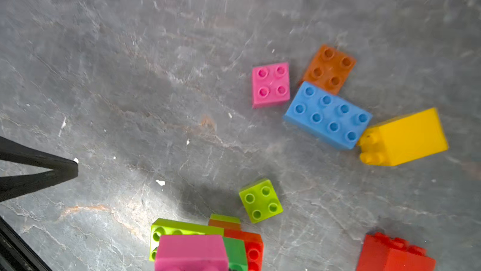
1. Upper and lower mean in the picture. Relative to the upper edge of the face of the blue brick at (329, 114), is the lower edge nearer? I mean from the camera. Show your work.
Normal (right, down, forward): [0.05, -0.08, -1.00]
Result: Yes
